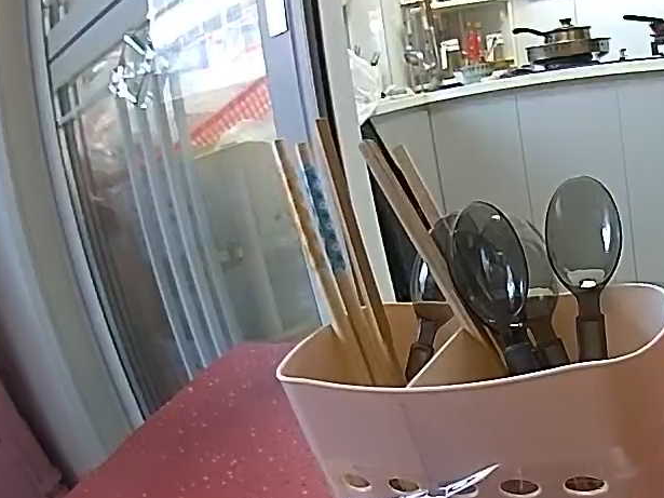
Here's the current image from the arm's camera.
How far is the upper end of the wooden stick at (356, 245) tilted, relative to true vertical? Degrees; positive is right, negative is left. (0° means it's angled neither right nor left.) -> -3
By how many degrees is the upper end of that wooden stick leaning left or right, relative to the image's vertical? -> 16 deg left.
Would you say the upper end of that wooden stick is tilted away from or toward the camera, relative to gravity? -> Away.
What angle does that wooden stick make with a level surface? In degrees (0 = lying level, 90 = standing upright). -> 58 deg.
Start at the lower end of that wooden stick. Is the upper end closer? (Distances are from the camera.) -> No.
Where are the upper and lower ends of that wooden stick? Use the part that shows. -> (323, 116) and (397, 373)
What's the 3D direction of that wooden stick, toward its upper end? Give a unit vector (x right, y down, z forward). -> x=-0.28, y=-0.89, z=0.37
